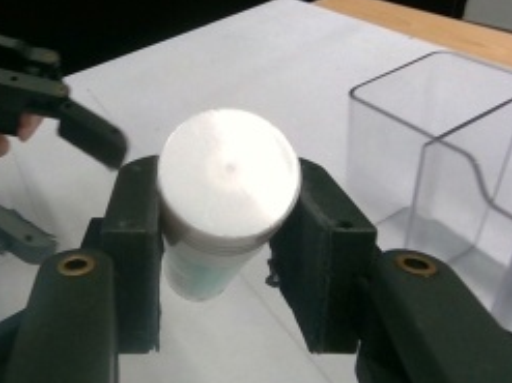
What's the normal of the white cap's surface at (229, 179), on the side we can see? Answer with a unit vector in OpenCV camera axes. (0.14, -0.28, -0.95)
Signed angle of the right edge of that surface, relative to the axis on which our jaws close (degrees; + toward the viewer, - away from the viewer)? 2
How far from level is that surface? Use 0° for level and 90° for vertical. 34 deg
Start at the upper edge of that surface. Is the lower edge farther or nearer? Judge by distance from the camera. nearer
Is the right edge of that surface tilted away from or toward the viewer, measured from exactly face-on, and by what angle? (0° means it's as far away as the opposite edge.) 5 deg away
